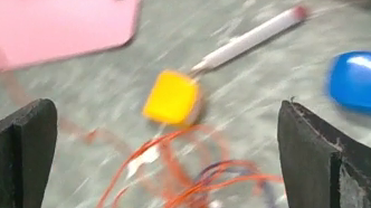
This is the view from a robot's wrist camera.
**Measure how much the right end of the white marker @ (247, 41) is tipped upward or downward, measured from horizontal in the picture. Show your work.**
Ends: right (306, 9); left (191, 72)
Result: Up by 29°

